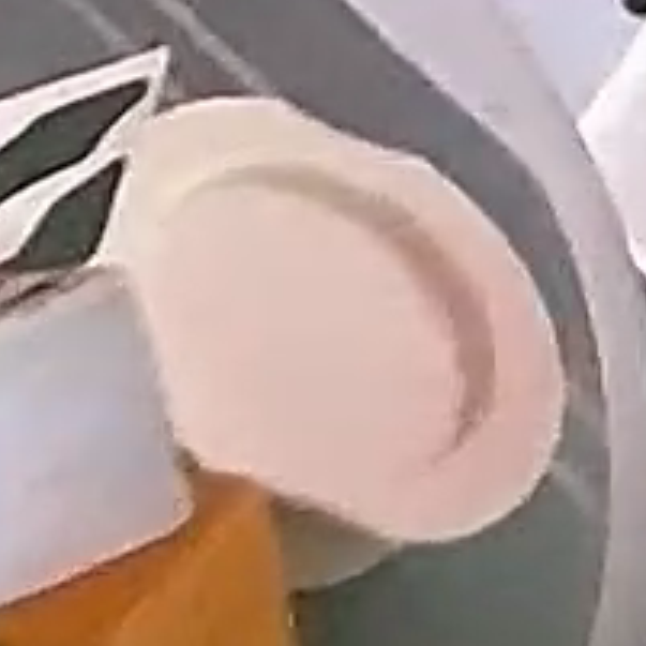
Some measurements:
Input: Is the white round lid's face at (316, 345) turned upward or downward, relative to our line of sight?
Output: Up
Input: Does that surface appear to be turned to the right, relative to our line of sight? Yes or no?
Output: Yes
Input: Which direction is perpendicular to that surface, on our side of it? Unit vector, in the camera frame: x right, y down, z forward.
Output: x=0.48, y=-0.54, z=-0.69
